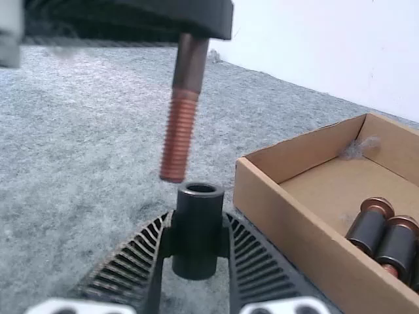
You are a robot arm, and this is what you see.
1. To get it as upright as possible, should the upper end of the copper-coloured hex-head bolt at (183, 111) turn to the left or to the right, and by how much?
turn it 8 degrees left
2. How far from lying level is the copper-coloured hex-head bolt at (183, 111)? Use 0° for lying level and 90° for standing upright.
69 degrees
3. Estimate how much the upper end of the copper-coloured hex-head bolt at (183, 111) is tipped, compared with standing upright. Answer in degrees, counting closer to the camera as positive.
-20
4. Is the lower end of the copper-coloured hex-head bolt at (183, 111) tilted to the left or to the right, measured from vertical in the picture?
left
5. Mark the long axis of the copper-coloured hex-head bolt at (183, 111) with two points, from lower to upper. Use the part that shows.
(172, 182) and (195, 35)
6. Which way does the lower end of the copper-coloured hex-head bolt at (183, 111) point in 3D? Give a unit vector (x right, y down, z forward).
(-0.17, 0.96, 0.23)
